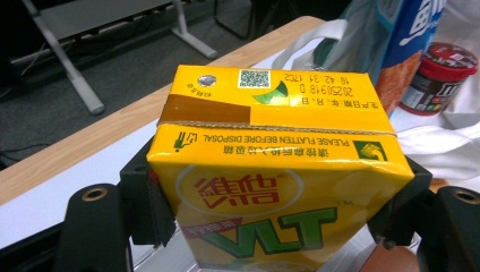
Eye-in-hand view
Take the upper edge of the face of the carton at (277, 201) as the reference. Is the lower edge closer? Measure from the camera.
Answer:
No.
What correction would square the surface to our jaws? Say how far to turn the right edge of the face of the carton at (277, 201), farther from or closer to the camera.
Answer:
Turn it 3° farther from the camera.
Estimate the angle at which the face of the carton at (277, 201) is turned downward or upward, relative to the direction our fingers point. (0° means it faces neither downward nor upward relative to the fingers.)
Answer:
26° downward.
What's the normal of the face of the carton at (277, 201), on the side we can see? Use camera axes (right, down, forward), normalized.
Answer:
[-0.05, 0.69, -0.72]
